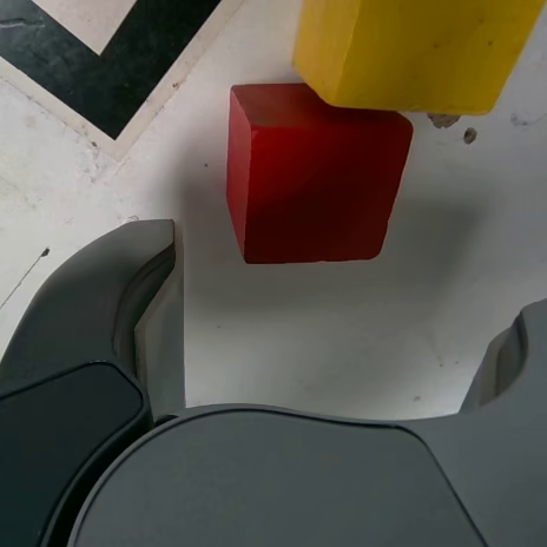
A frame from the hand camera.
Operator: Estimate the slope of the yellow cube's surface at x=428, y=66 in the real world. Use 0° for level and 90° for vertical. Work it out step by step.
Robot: Normal (right, down, forward): (0.23, 0.62, -0.75)
Up: (0.21, 0.59, -0.78)
Result: 2 degrees
